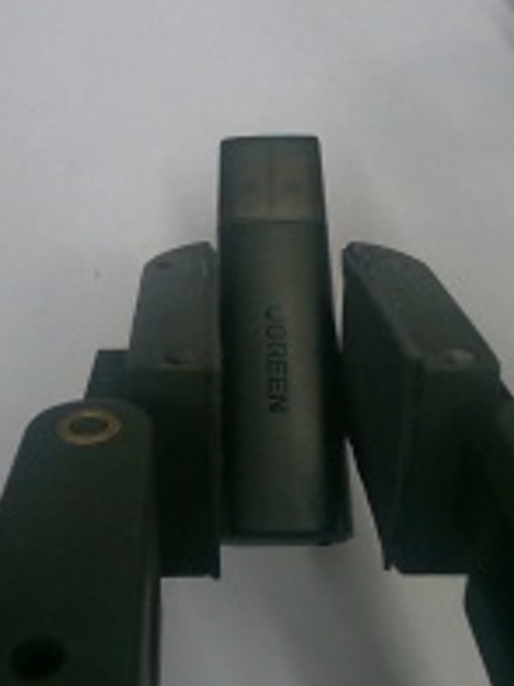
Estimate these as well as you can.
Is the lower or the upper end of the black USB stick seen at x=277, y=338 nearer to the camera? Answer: lower
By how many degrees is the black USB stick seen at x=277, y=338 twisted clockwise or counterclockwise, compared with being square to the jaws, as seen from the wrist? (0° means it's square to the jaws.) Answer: counterclockwise by 1 deg
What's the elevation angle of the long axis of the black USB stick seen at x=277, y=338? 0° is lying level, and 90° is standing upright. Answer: 3 deg
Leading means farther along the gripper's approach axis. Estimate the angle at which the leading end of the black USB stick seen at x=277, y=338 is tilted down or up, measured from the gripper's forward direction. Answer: up by 48 deg
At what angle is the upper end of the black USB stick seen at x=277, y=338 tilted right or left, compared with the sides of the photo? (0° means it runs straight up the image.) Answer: left by 2 deg
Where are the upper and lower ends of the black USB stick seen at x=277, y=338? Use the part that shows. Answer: x=268, y=135 and x=286, y=543
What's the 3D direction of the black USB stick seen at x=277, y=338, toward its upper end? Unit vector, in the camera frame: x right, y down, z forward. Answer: [-0.03, -0.91, 0.40]
